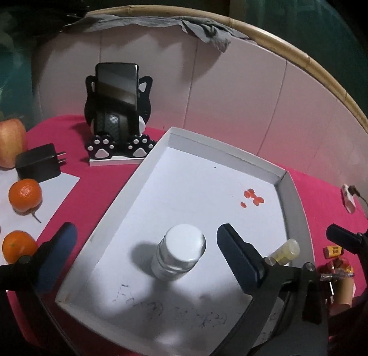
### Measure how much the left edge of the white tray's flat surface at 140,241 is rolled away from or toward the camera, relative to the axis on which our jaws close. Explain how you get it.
Normal (right, down, forward): (0.24, -0.74, -0.63)
Line between the fingertips: (0.97, 0.01, 0.23)
Result: toward by 5 degrees

